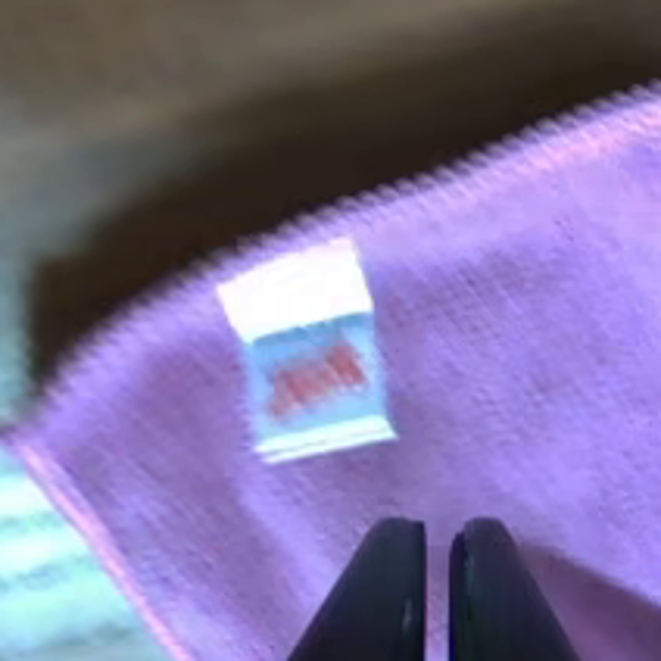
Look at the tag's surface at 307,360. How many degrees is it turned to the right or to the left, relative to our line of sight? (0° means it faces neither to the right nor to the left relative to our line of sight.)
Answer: Right by 9°.
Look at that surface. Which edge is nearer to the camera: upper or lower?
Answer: Upper.
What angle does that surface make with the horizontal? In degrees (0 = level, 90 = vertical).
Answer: 4°.
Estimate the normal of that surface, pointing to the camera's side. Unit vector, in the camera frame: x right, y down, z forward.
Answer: [0.17, 0.31, -0.94]
